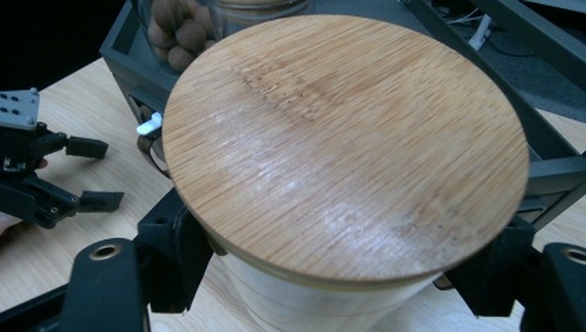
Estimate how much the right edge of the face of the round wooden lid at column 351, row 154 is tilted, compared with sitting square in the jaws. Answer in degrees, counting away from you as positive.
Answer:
1
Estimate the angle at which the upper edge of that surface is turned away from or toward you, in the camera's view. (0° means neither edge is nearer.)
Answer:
37° away
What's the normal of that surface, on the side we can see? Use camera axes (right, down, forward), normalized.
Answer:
(0.03, -0.56, -0.83)
